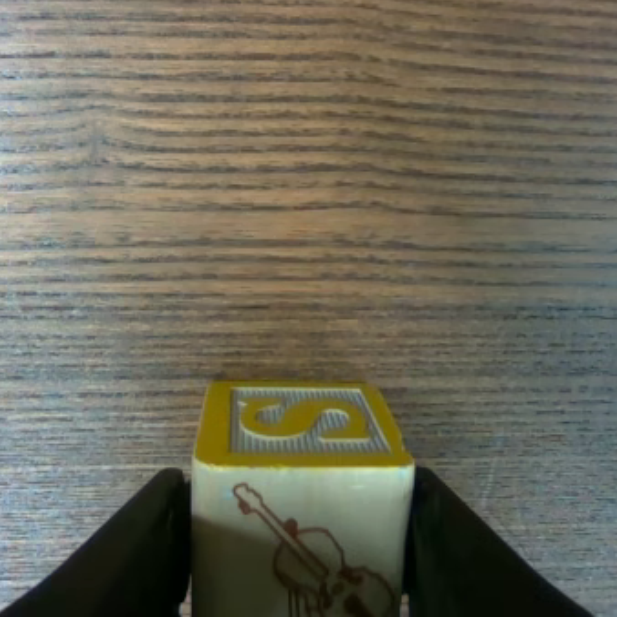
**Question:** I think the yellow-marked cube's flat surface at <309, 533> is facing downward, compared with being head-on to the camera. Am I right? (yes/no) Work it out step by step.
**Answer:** Normal (right, down, forward): [0.06, 0.23, -0.97]
Result: Yes

